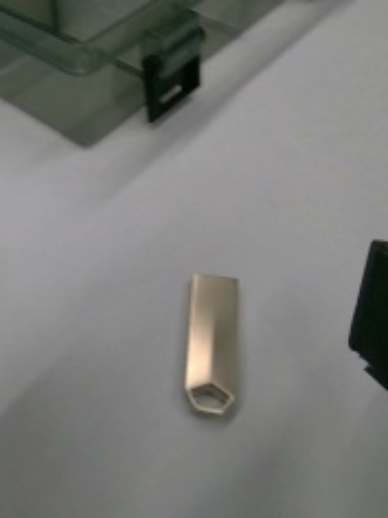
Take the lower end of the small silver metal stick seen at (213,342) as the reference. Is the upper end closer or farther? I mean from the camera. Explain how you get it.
Ends: upper (217,274); lower (208,414)
Axis, lower to upper (right, down, forward): [0.08, -0.77, 0.63]
Result: farther
